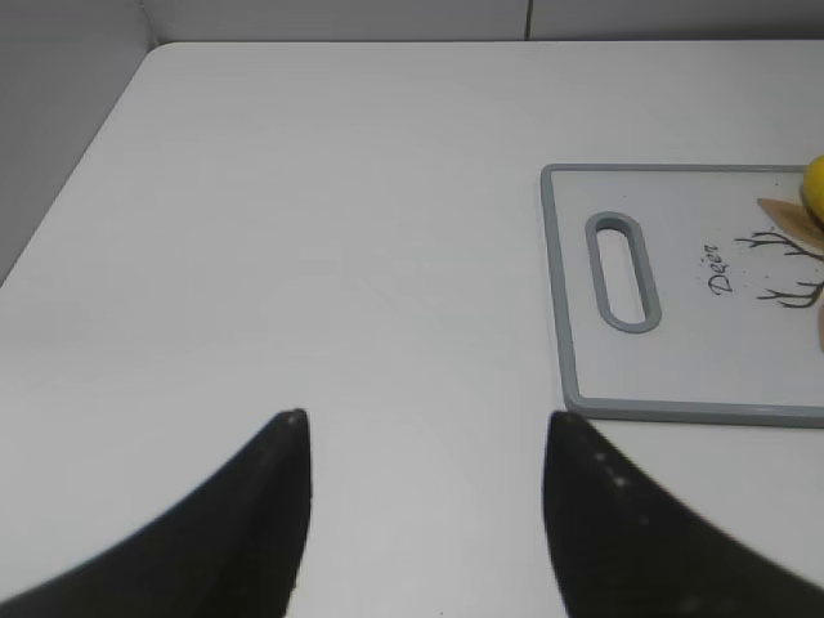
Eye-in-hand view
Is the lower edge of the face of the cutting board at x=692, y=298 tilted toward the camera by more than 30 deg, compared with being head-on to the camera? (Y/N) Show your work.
Normal (right, down, forward): x=-0.04, y=-0.62, z=-0.79
Result: Y

